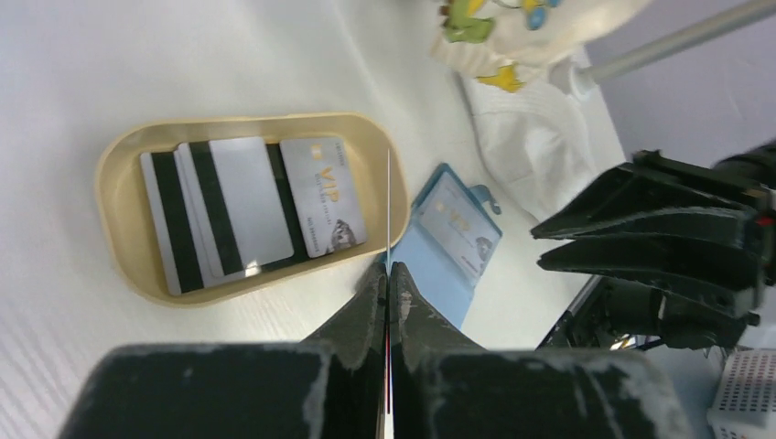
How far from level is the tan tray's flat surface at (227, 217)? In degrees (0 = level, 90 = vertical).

1 degree

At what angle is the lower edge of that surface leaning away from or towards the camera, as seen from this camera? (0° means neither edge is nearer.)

Towards by 9 degrees

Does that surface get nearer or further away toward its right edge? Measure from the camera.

Further away

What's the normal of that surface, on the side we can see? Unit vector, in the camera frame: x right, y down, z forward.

(0.56, -0.15, -0.82)

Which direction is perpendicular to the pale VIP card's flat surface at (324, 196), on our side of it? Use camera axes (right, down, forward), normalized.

(0.67, -0.17, -0.72)

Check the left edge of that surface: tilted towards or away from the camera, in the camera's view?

Towards

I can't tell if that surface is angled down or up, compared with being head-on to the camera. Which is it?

Up

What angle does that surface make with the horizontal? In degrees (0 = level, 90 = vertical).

7 degrees

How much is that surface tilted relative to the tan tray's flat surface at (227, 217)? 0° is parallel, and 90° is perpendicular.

9 degrees

